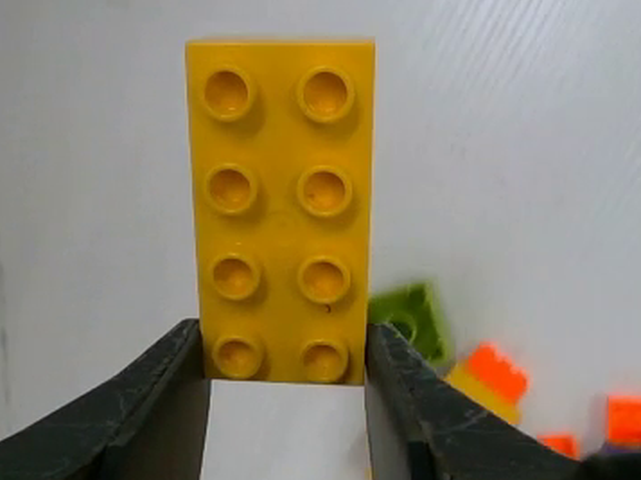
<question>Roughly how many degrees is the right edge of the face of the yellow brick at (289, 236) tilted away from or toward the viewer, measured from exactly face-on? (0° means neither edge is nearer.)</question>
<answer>5° toward</answer>
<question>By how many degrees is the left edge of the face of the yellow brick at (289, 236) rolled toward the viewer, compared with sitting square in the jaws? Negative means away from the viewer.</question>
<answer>-3</answer>
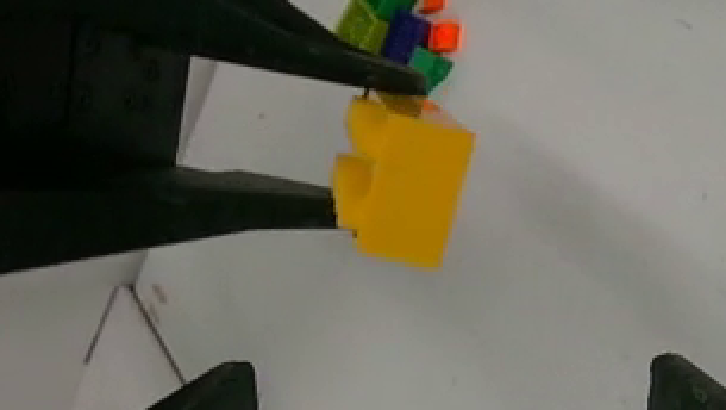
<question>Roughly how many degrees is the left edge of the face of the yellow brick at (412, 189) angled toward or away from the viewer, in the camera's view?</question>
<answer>10° toward</answer>
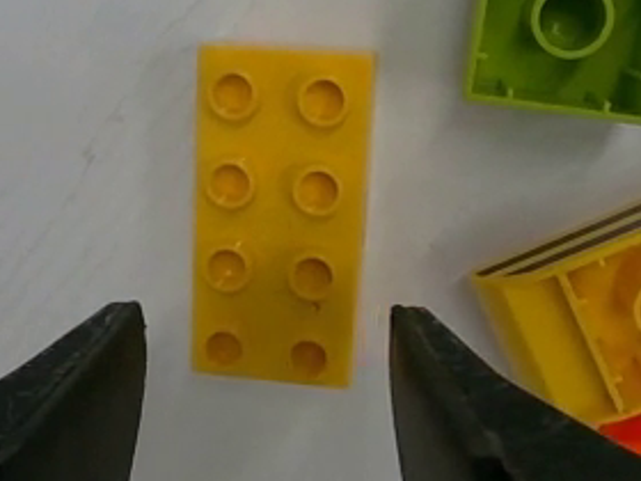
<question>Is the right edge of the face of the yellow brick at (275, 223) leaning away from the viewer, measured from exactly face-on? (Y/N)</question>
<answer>N</answer>
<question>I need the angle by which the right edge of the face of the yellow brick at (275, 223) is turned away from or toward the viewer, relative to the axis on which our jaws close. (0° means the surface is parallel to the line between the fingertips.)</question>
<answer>7° toward</answer>
